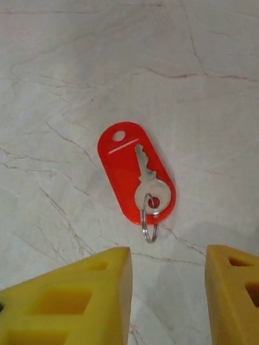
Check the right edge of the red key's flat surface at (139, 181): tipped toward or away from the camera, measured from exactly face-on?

toward

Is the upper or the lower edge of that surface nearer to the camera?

lower

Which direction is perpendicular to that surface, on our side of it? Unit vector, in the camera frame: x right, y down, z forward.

x=-0.25, y=-0.41, z=-0.88

